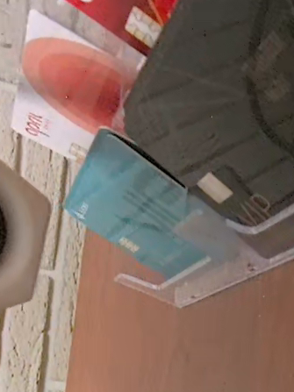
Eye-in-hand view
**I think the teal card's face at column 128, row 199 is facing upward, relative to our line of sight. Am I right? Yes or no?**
no

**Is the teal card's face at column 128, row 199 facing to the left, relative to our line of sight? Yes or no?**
yes

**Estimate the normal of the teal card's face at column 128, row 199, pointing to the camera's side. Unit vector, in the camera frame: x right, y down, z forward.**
(-0.50, 0.77, -0.39)

